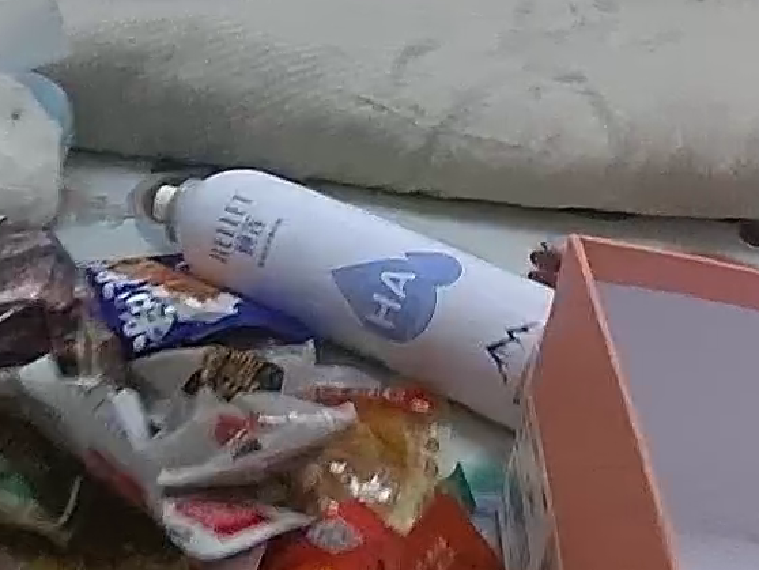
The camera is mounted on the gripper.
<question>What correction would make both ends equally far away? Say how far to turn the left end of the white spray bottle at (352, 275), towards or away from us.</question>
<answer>Turn it towards us by 22 degrees</answer>
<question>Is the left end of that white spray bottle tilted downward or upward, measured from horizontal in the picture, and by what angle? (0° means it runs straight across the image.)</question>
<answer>Upward by 25 degrees</answer>
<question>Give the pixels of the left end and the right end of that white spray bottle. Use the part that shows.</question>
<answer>(154, 189) and (545, 369)</answer>
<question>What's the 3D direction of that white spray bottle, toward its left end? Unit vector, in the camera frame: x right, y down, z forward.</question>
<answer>(-0.86, -0.39, 0.34)</answer>
